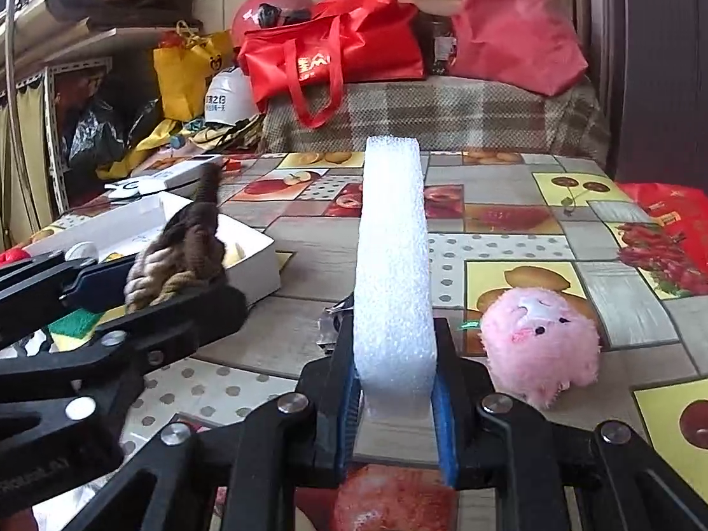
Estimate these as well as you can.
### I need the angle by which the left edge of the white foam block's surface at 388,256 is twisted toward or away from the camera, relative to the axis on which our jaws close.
Away by 7 deg.

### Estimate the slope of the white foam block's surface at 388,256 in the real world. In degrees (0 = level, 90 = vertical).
23 deg.

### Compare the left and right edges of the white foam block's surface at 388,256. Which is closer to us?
Right.

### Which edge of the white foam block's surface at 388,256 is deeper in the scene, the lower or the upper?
Upper.

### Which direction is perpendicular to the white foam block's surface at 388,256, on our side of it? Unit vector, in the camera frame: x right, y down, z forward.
[-0.19, -0.60, -0.78]

